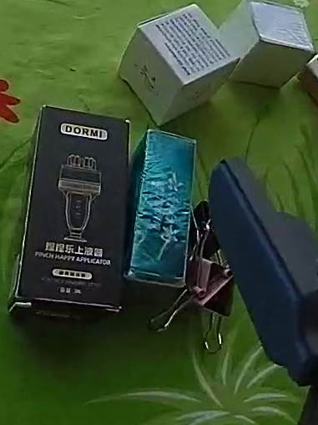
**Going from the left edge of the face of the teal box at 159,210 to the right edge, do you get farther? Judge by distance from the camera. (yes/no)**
yes

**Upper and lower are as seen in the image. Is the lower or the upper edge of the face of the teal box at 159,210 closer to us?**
lower

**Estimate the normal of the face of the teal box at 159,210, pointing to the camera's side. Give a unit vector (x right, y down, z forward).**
[0.36, -0.32, -0.88]

